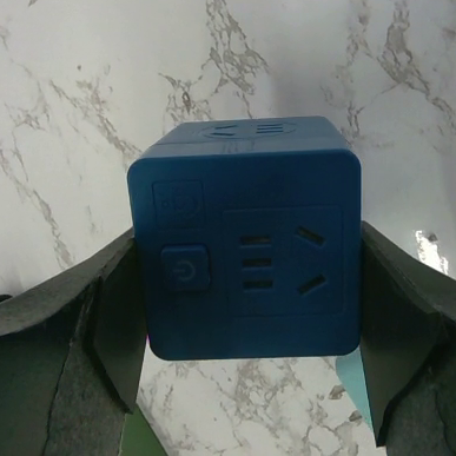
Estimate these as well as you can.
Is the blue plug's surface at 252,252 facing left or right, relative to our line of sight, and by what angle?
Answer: 4° left
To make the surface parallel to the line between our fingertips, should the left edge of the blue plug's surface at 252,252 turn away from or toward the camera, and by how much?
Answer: Turn it 3° toward the camera
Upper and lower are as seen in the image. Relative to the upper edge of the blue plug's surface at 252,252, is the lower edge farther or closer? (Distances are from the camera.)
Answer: Farther
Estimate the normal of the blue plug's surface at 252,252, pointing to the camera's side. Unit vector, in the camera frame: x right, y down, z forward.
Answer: [-0.11, 0.34, -0.93]
